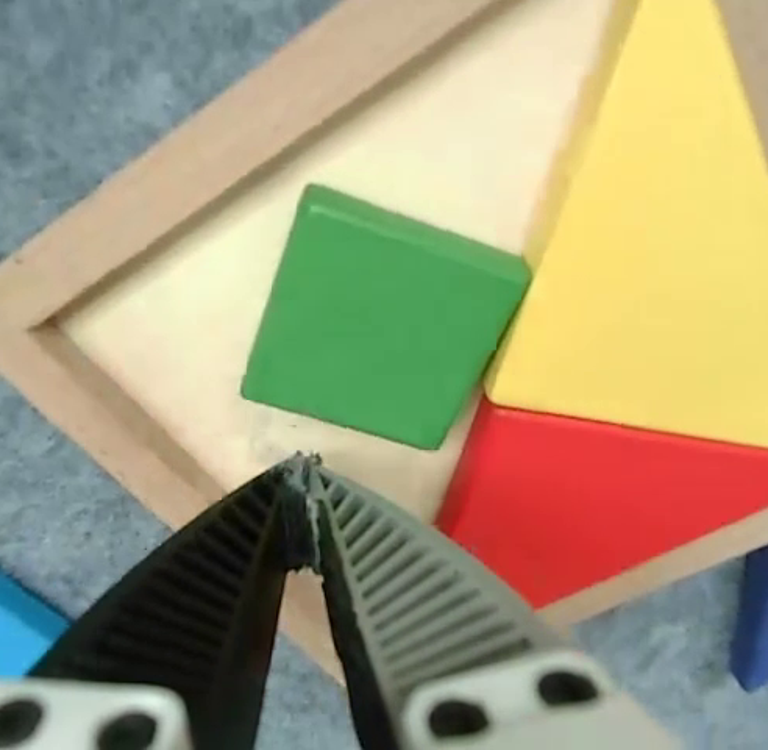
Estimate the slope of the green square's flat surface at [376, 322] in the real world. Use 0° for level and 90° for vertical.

2°

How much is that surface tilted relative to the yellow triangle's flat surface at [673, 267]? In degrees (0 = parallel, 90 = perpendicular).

2°

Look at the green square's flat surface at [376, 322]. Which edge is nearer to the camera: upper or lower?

upper

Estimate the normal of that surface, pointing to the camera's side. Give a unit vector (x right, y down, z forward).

[0.06, 0.51, -0.86]

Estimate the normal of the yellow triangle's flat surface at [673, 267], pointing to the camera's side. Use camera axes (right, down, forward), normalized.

[0.08, 0.52, -0.85]

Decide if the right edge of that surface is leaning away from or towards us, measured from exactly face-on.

away

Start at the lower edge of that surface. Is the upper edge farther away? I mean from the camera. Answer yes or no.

no

